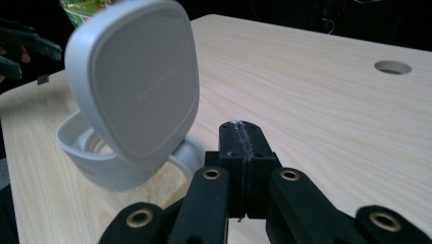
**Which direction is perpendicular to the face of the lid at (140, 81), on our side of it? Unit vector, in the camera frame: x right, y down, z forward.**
[0.88, 0.25, -0.40]

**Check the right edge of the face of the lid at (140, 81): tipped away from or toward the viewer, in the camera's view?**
away from the viewer

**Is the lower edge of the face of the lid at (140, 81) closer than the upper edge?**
no

